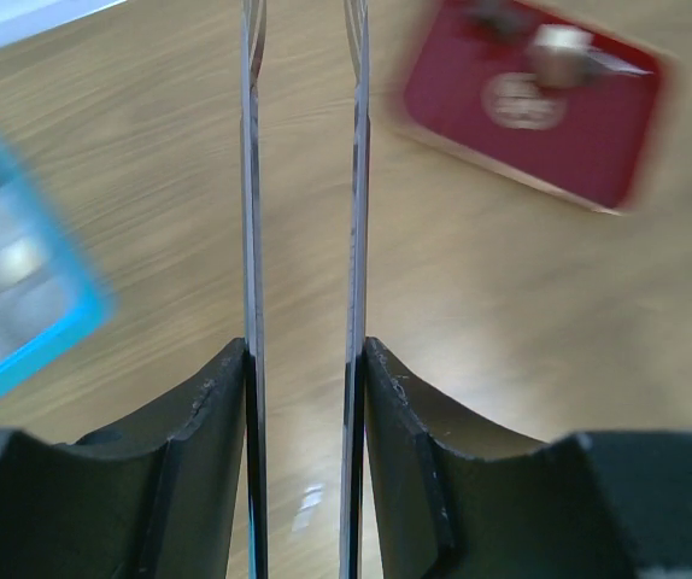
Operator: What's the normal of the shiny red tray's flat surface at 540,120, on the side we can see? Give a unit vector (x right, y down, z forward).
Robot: [0.13, -0.14, -0.98]
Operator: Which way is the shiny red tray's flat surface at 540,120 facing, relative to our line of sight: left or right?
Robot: Right.
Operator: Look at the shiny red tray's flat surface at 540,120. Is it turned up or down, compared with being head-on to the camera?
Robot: Up.
